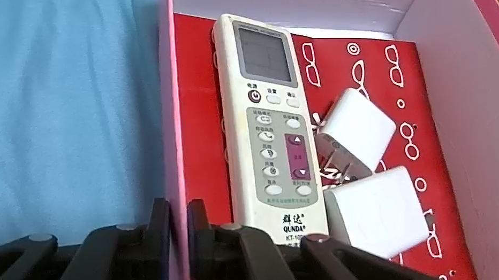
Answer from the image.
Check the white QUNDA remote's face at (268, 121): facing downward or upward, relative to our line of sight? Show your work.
Normal (right, down, forward): [0.49, -0.37, -0.79]
Result: Up
